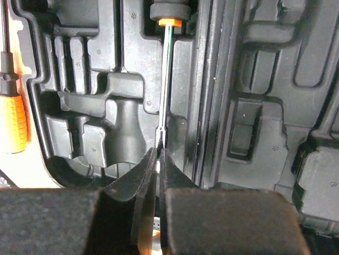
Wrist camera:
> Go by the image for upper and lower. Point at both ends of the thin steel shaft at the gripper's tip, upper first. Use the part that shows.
(170,25) and (160,149)
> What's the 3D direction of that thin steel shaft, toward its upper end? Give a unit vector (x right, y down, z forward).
x=0.09, y=-0.94, z=-0.32
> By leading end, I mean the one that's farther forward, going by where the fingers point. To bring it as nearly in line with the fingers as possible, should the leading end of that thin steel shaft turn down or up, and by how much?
turn it 59° down
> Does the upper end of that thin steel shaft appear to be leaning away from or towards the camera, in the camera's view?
towards the camera
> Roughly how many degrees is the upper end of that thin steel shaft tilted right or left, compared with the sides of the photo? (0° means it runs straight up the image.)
5° right
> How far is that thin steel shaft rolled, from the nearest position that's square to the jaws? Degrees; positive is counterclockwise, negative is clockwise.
-6
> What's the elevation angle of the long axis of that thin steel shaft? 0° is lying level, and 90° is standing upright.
3°
